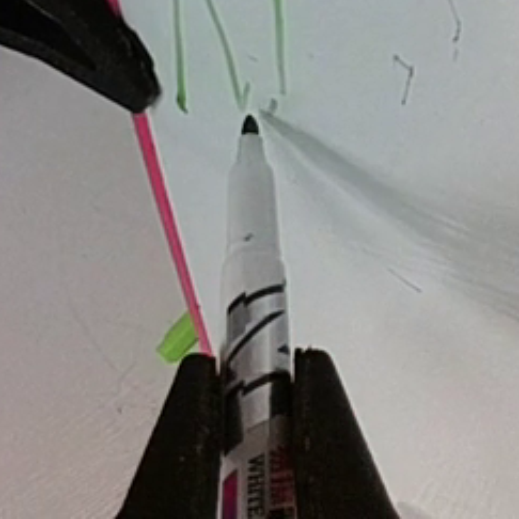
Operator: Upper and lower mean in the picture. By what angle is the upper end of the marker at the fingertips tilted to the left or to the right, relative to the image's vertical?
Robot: 2 degrees left
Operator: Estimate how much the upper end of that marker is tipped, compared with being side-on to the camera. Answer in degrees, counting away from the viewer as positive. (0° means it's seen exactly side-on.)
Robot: 45
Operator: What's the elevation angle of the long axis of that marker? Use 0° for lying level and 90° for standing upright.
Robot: 24 degrees
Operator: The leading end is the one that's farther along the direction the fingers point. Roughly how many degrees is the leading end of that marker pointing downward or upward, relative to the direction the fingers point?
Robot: 2 degrees down
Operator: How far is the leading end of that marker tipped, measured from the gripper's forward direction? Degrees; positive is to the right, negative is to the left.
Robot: -1
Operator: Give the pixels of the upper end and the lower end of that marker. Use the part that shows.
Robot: <251, 116> and <262, 518>
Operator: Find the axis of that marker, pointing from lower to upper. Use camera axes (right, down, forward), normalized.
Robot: [-0.02, -0.69, 0.72]
